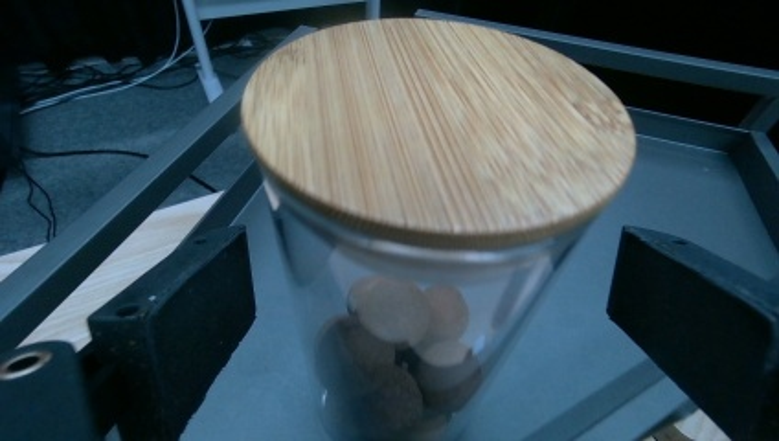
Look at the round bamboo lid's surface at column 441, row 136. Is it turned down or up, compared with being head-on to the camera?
Up.
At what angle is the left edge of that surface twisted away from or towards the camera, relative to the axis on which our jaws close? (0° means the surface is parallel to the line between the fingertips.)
3 deg towards.
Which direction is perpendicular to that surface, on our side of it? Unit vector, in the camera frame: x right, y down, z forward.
x=0.05, y=-0.67, z=-0.74
